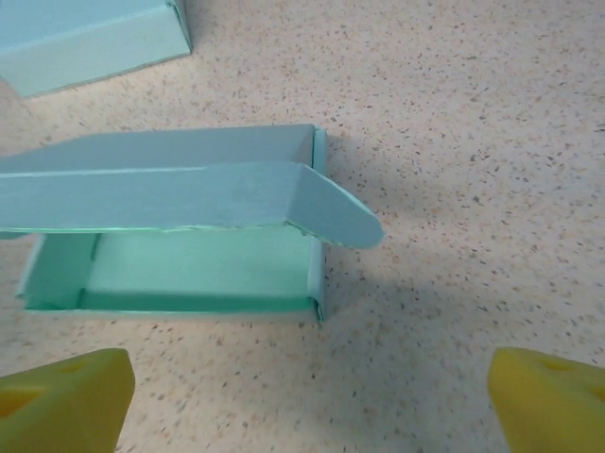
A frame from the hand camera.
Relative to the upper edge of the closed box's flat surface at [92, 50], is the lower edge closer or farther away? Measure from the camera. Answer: Farther away.
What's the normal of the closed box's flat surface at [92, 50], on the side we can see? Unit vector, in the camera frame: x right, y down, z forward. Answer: x=0.25, y=0.81, z=-0.53
